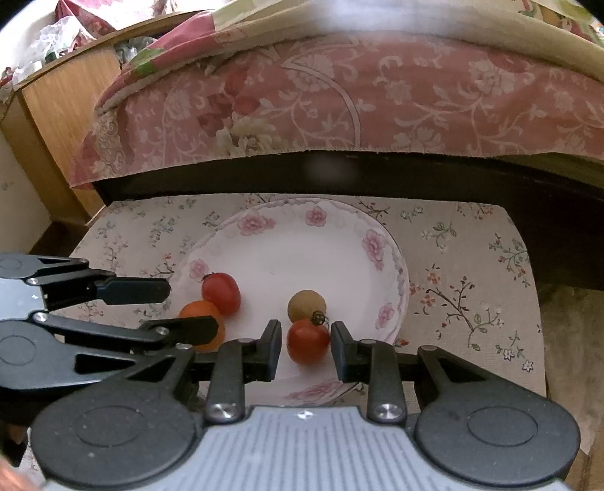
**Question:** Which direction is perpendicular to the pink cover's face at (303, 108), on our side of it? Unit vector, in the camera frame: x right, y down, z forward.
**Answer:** [-0.35, 0.44, -0.82]

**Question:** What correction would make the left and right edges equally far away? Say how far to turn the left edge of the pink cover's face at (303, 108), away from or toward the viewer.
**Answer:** turn it toward the viewer by 21°

